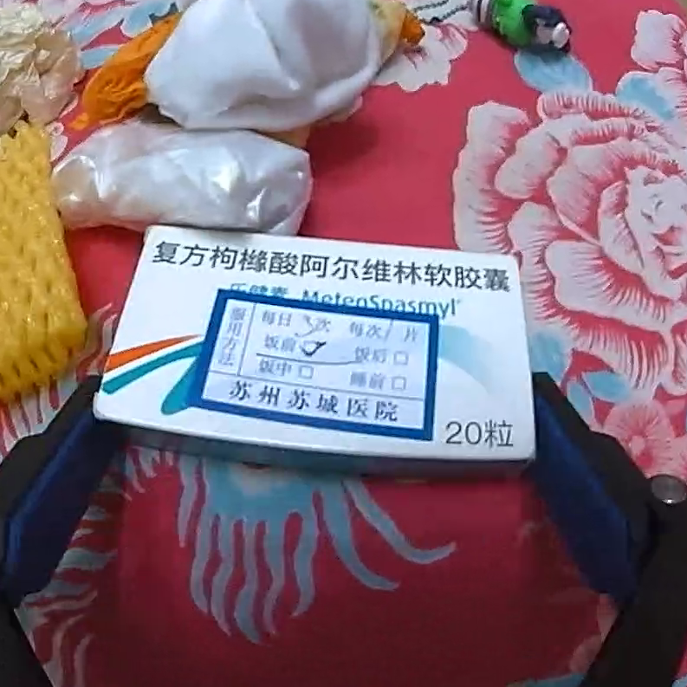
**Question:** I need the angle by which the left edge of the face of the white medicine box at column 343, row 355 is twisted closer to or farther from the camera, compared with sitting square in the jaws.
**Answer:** 0 degrees

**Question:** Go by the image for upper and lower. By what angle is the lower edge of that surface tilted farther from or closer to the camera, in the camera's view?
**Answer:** Closer to the camera by 23 degrees

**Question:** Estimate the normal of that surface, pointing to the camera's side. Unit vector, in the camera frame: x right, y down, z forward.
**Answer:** [0.05, -0.41, -0.91]

